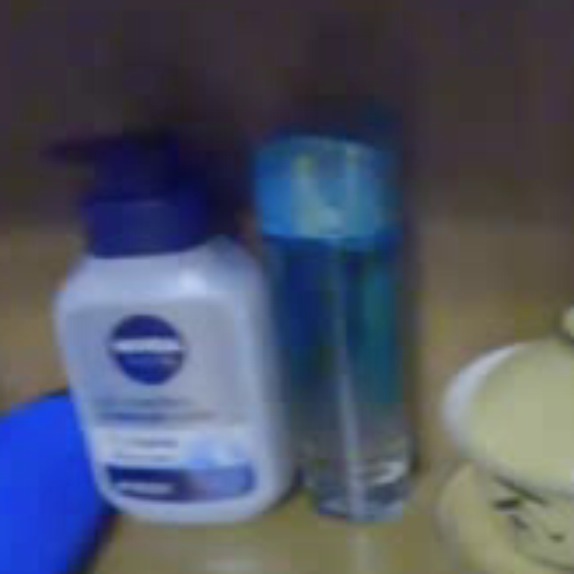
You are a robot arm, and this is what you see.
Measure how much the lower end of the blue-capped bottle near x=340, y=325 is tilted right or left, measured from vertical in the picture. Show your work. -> Ends: lower x=359, y=521; upper x=323, y=131
Result: Right by 5°
